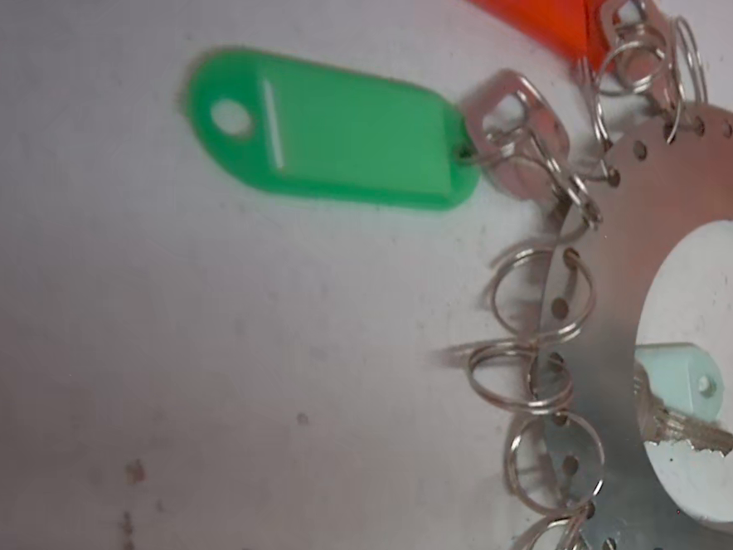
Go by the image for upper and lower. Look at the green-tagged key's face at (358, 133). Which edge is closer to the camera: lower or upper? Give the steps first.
Normal (right, down, forward): (0.15, -0.20, -0.97)
Result: the lower edge
